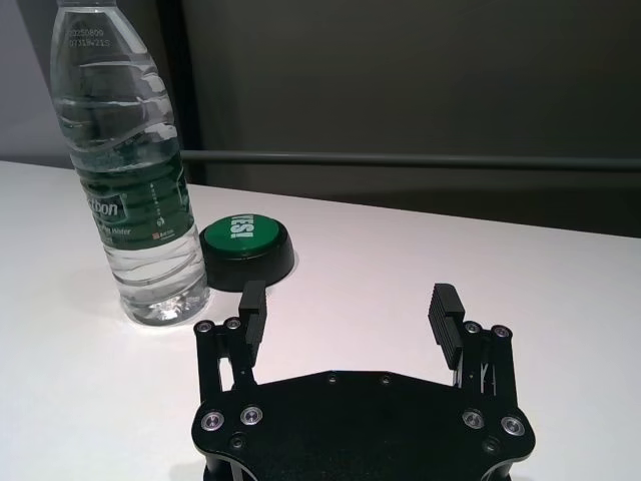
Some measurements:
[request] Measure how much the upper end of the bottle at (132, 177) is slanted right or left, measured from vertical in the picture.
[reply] 18° left
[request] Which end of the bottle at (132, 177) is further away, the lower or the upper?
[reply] The lower end
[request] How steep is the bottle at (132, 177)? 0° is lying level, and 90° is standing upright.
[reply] 87°
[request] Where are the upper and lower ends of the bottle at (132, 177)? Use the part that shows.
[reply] (75, 0) and (178, 322)
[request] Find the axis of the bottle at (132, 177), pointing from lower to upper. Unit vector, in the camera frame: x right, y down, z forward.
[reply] (-0.06, -0.87, -0.50)
